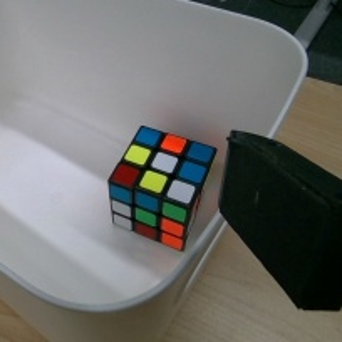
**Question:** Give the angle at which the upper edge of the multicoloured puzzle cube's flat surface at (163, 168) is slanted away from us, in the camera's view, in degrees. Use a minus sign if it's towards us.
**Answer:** 37

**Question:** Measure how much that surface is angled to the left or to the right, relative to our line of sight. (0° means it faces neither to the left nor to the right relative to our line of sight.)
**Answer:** 5° to the right

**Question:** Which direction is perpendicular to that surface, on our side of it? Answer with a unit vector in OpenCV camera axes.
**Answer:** [0.09, -0.59, -0.80]

